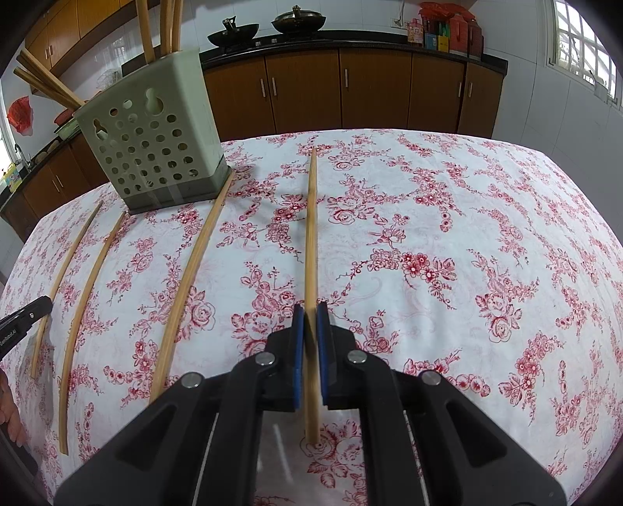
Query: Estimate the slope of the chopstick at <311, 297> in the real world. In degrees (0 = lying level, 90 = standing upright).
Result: 1 degree
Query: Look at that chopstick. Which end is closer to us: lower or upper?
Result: lower
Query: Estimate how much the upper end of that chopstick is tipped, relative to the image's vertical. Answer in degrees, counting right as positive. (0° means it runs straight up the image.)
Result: 0
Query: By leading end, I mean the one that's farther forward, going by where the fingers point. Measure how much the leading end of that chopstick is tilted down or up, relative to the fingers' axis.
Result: up by 35 degrees
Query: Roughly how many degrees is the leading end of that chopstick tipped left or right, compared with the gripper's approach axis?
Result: 0 degrees
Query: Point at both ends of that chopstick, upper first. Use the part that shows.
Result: <312, 147> and <311, 444>
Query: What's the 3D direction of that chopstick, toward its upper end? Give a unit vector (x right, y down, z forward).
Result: [0.00, -0.76, 0.65]
